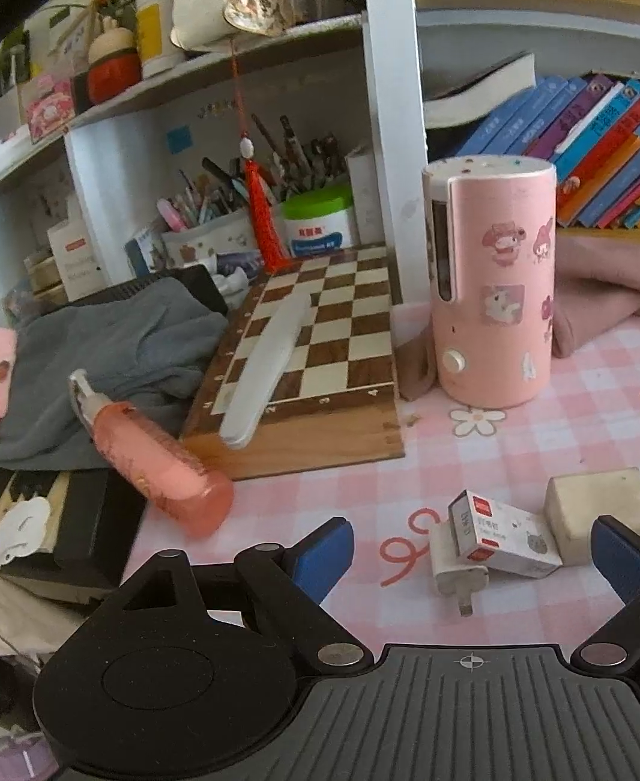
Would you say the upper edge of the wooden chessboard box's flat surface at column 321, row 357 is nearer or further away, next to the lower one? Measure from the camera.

further away

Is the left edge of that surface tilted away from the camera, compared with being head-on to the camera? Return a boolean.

true

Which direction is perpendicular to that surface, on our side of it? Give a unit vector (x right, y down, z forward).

[-0.24, -0.78, -0.58]

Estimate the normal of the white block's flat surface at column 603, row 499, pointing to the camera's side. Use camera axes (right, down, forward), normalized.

[-0.25, -0.74, -0.62]

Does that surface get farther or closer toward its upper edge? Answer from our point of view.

farther

